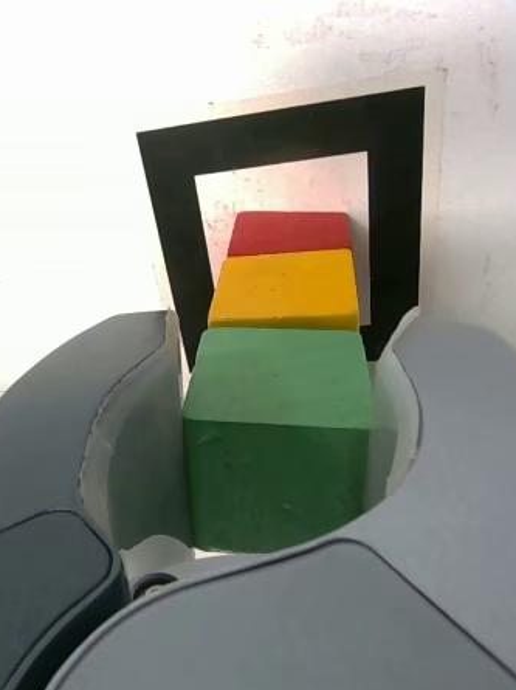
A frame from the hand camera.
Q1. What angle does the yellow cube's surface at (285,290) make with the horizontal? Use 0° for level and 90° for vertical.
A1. 89°

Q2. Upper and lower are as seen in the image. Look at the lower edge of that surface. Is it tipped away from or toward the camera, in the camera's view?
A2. toward

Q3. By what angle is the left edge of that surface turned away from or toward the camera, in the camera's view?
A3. away by 4°

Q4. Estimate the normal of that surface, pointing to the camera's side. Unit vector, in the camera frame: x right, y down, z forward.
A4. [-0.05, -0.85, -0.53]

